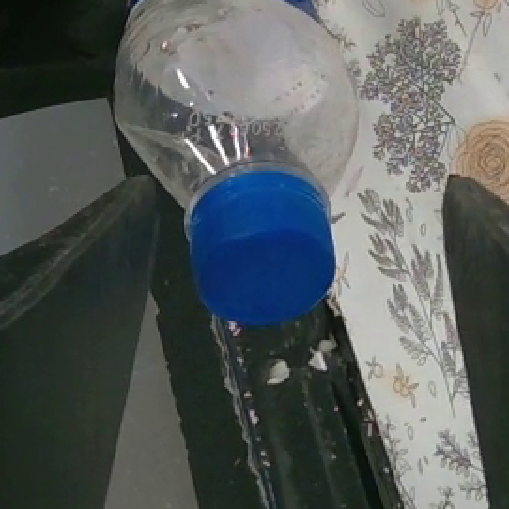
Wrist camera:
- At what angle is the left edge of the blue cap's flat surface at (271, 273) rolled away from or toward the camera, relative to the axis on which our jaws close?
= Toward by 5°.
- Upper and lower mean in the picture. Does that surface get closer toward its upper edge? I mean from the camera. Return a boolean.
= True
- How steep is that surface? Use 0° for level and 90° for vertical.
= 60°.
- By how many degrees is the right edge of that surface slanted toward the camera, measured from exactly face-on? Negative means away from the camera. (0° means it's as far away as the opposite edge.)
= -4
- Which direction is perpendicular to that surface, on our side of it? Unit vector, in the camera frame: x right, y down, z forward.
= (0.03, 0.65, -0.76)
